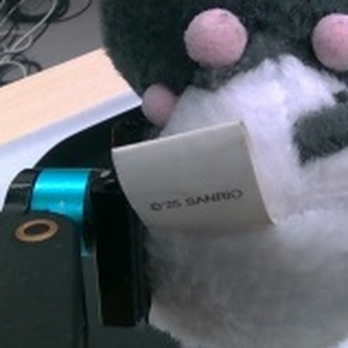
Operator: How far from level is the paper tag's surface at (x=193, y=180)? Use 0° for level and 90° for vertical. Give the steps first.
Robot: Normal (right, down, forward): (-0.26, 0.57, -0.78)
Up: (-0.12, -0.58, -0.80)
Result: 71°
